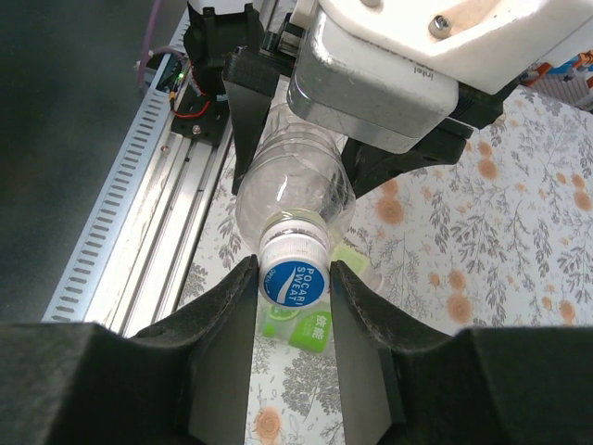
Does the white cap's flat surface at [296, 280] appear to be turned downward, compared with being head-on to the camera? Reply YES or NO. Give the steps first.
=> Normal (right, down, forward): (0.07, 0.49, -0.87)
Result: YES
